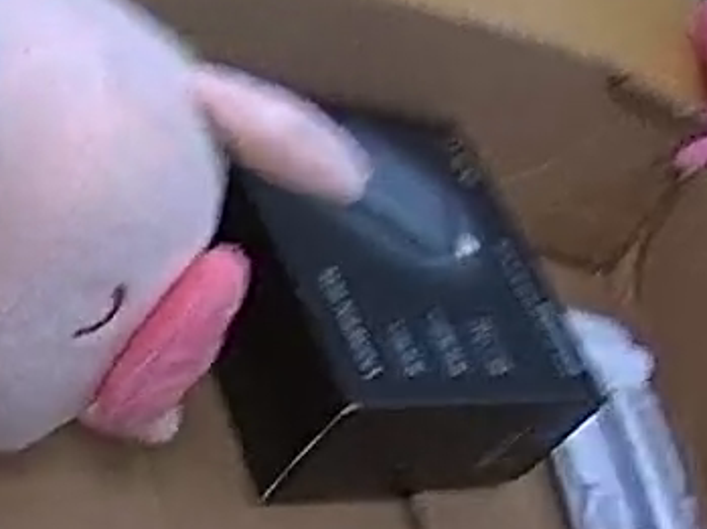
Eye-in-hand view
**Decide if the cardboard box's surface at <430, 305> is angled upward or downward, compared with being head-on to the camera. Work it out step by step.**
Normal (right, down, forward): x=0.53, y=-0.60, z=-0.59
Result: Up.

